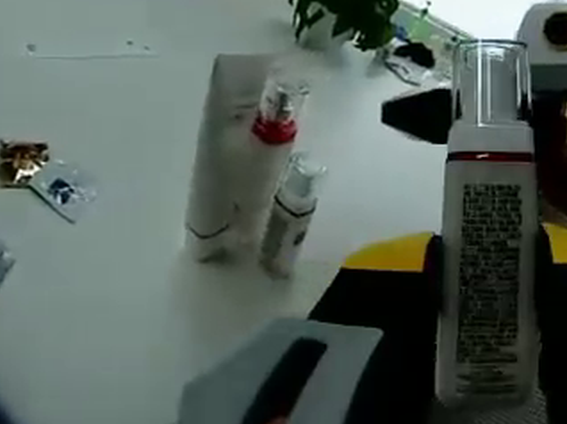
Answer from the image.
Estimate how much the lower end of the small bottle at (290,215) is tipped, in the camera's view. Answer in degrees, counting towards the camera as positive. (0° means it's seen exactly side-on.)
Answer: -37
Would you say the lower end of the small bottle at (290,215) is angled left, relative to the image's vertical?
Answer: yes
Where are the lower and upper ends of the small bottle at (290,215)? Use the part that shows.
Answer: (273,274) and (310,156)
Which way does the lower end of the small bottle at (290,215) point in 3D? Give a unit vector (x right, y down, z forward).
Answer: [-0.27, 0.77, 0.58]
